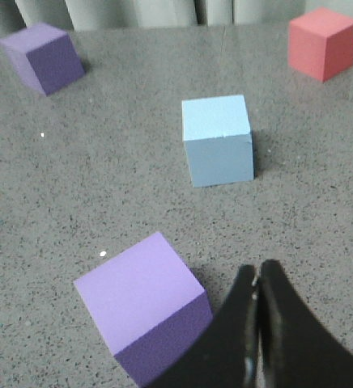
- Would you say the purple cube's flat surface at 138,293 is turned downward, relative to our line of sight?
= No.
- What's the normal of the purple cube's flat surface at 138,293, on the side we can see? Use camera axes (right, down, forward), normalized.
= (-0.19, -0.66, -0.73)
